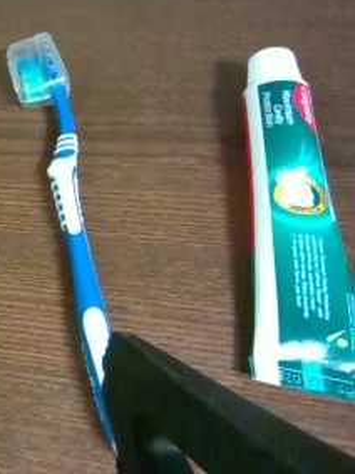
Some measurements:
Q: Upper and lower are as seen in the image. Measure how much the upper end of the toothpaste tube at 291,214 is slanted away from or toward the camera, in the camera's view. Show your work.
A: Ends: upper 272,48; lower 313,392
Axis, lower to upper (right, down, forward): x=0.03, y=-0.87, z=0.49
Result: Away by 33°
